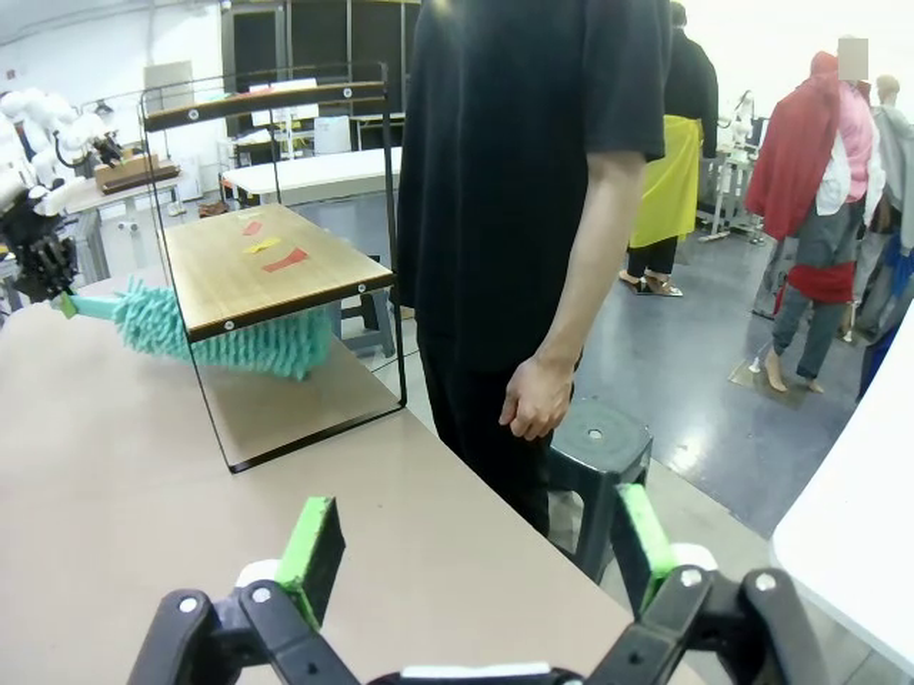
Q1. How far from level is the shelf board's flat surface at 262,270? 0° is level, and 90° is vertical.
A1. 1°.

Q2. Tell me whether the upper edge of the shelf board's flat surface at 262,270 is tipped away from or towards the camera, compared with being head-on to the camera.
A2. Away.

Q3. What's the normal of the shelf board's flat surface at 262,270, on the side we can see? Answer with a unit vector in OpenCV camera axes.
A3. (0.00, -0.87, -0.49)

